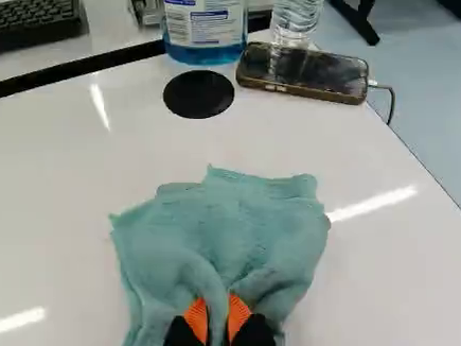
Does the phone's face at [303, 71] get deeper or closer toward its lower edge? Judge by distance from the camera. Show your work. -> Normal (right, down, forward): x=0.04, y=-0.64, z=-0.77
Result: closer
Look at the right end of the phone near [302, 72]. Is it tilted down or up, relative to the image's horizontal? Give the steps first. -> Ends: right [370, 86]; left [238, 60]
Result: down
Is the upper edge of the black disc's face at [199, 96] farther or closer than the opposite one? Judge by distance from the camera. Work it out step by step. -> Normal (right, down, forward): x=0.04, y=-0.65, z=-0.75
Result: farther
